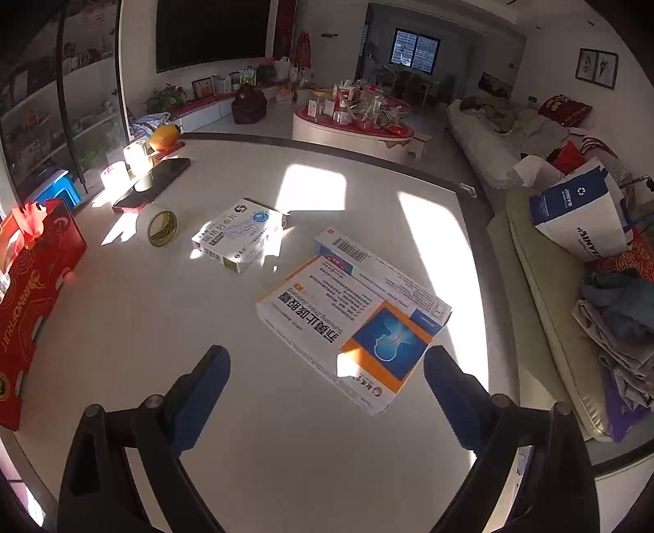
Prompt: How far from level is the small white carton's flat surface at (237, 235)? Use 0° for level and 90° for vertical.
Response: 1 degree

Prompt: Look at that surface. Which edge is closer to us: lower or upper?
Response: Lower

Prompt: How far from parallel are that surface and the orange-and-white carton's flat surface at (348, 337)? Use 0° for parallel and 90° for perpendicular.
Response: 4 degrees

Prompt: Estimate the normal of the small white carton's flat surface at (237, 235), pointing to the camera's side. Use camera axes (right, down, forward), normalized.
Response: x=0.12, y=-0.65, z=-0.75

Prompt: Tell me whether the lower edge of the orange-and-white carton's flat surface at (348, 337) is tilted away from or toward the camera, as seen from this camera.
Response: Toward

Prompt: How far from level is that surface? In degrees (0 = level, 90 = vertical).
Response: 4 degrees

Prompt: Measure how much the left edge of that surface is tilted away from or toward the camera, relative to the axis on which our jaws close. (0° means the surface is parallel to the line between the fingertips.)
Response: Toward by 3 degrees

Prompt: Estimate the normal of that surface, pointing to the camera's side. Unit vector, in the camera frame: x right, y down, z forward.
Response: x=0.06, y=-0.63, z=-0.77

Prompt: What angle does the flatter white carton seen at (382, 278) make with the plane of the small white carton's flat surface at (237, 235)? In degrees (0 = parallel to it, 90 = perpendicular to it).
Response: 0 degrees

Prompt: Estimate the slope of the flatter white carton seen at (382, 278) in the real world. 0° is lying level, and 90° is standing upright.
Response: 1 degree

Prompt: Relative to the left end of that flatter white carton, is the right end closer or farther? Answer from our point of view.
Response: Closer

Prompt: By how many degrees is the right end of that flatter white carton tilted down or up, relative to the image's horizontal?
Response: Down by 35 degrees

